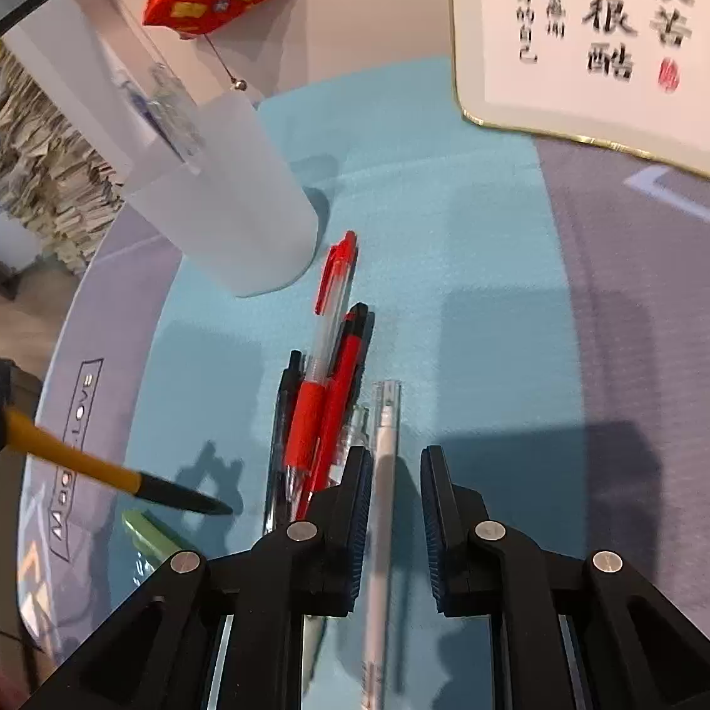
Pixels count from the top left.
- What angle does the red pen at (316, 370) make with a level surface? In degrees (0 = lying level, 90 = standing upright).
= 5°
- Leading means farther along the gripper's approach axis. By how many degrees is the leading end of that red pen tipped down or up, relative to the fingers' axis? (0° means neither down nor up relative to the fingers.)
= 48° up
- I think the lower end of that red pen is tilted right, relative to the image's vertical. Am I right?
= nope
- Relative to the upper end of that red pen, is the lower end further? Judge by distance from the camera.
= nope
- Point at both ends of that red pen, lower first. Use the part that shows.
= (290, 511) and (349, 230)
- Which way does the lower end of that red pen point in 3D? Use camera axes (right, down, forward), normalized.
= [-0.15, 0.88, -0.45]
